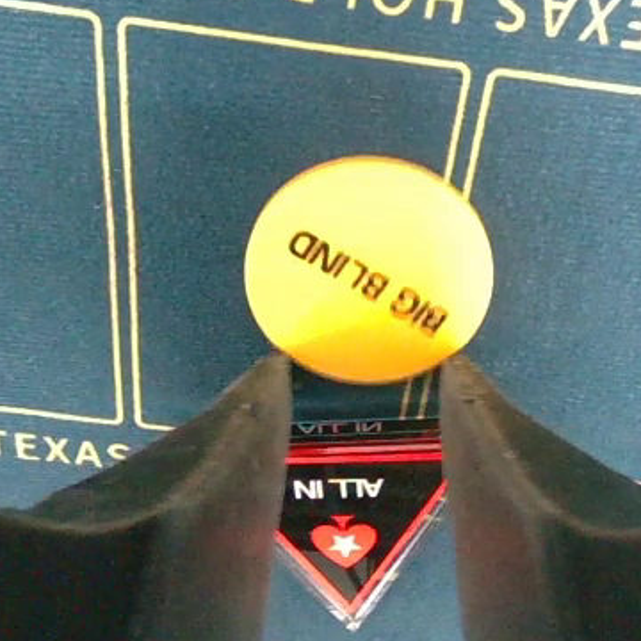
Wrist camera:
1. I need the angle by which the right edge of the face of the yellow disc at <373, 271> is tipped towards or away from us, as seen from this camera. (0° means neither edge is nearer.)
2° towards us
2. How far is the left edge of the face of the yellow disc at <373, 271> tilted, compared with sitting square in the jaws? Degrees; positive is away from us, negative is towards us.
2
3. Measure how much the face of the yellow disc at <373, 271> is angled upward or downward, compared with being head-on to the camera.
25° downward
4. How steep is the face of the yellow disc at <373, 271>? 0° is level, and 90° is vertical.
3°
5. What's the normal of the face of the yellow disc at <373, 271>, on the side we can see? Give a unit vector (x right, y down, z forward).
(-0.09, 0.48, -0.87)
